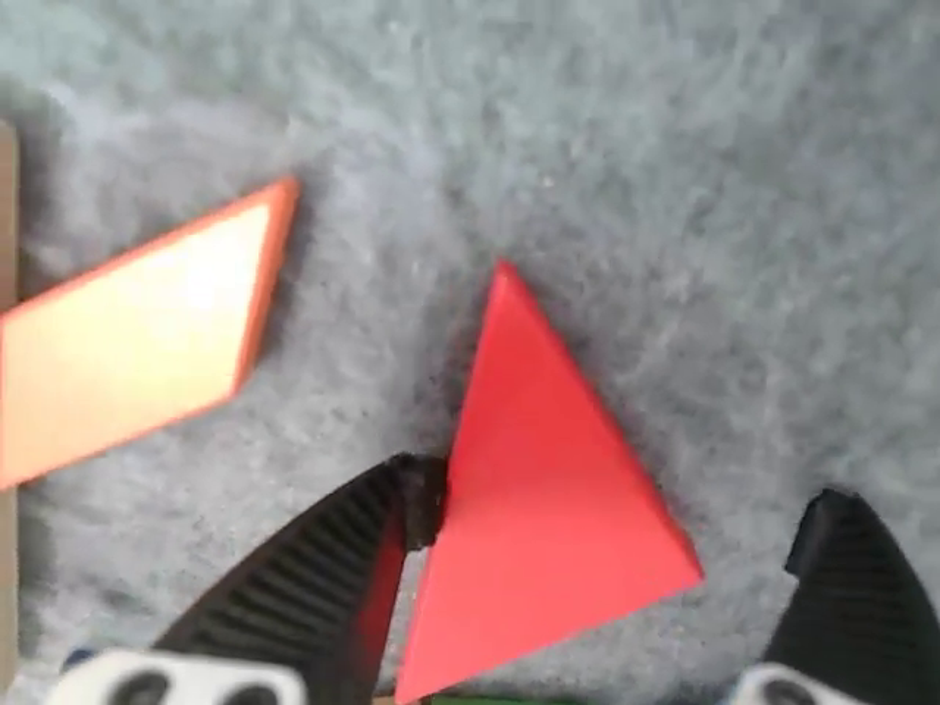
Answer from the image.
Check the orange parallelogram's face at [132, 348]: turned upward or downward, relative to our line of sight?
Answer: Downward.
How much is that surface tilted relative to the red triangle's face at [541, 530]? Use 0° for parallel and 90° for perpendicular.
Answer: 9 degrees.
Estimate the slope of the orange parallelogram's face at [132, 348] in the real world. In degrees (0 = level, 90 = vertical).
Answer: 4 degrees.
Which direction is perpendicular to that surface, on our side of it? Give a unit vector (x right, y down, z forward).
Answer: [-0.02, 0.43, -0.90]
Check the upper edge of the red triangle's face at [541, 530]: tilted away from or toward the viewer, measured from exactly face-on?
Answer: Toward the viewer.
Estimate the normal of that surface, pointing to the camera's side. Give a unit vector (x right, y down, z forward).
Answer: [-0.17, 0.44, -0.88]
